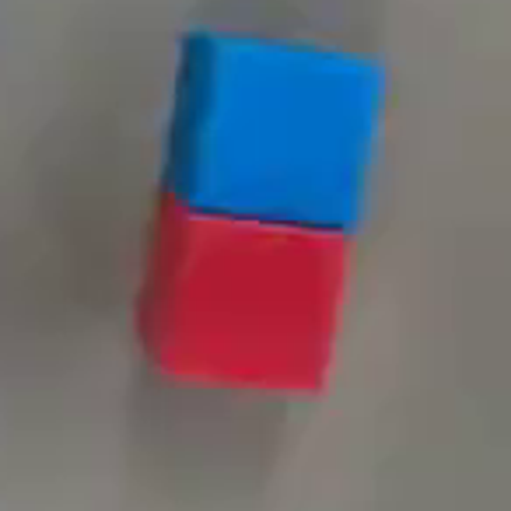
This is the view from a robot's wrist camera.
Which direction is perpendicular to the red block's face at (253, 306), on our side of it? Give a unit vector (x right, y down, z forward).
x=0.24, y=0.21, z=-0.95

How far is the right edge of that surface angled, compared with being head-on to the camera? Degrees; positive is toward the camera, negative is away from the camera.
-14

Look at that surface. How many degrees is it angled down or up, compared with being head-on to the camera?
down by 15°

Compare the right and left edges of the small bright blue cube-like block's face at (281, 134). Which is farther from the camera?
right

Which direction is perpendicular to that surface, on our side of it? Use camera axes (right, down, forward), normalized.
x=0.22, y=0.15, z=-0.96

